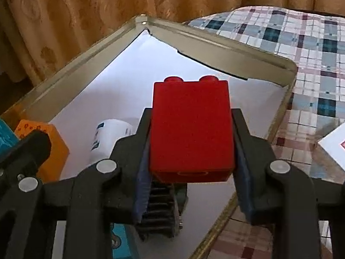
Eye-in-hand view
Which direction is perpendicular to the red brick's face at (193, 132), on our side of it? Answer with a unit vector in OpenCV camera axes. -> [-0.11, -0.26, -0.96]
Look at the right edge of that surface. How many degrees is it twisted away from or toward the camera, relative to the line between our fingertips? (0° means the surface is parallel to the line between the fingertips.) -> 3° toward the camera.
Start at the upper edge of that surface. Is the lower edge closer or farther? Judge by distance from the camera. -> Closer.
